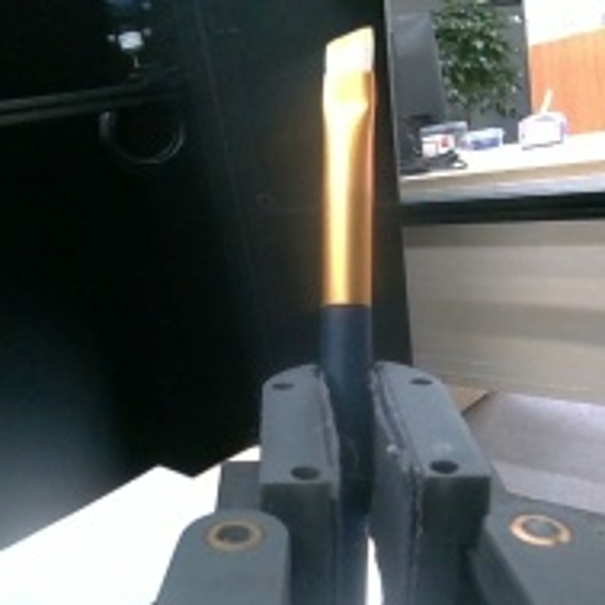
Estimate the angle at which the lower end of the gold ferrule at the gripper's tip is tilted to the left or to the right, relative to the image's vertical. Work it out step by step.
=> Ends: lower (346, 302); upper (350, 72)
Result: 1 degree left.
